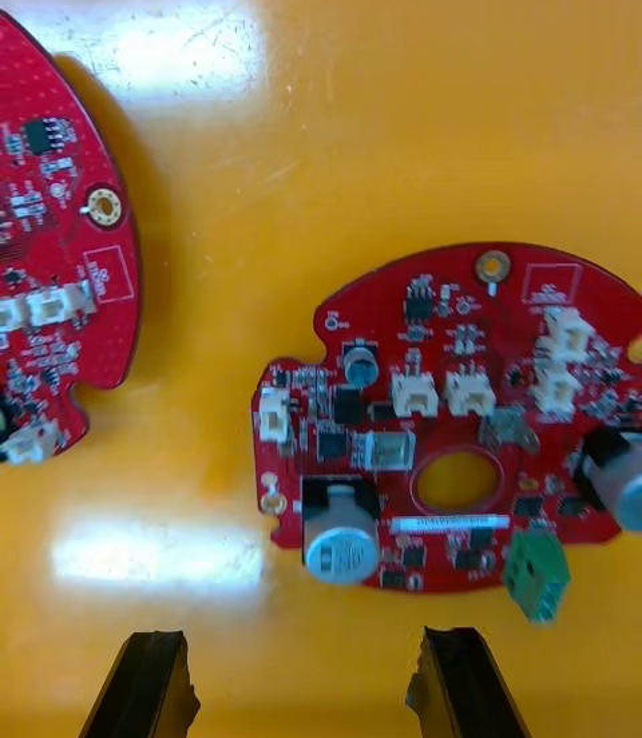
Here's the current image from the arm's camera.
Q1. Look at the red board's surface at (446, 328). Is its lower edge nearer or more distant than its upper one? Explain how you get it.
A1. Normal (right, down, forward): [0.04, 0.45, -0.89]
Result: more distant

